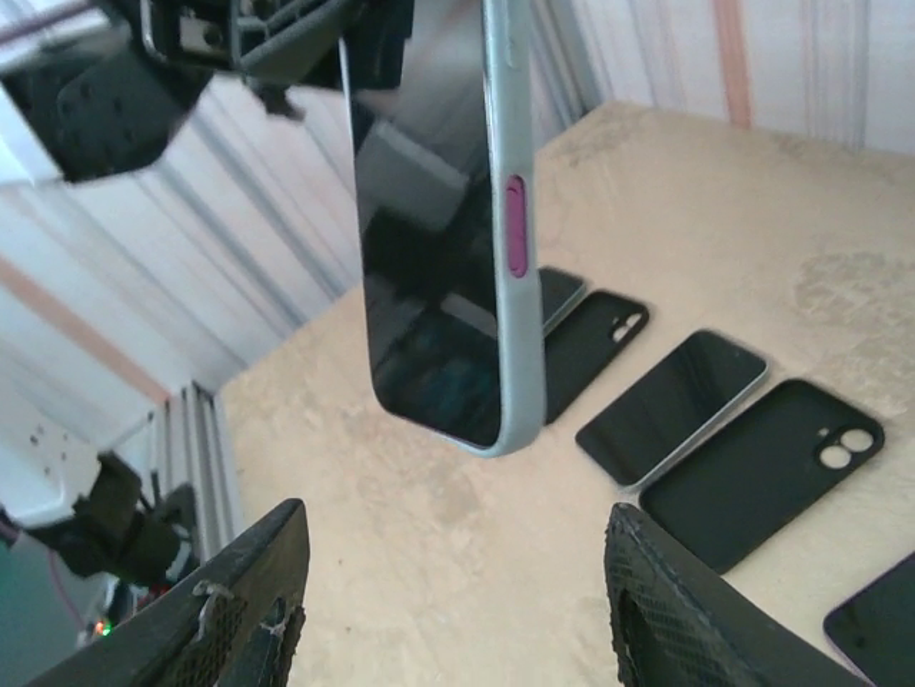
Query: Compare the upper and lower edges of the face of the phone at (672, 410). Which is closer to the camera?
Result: the lower edge
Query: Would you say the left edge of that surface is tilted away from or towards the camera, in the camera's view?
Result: away from the camera
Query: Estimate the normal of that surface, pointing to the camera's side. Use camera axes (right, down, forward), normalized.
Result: (-0.46, -0.64, -0.61)
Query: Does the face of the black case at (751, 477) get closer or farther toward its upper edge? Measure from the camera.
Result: farther
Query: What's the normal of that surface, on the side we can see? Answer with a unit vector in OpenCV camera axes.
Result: (-0.45, -0.64, -0.63)
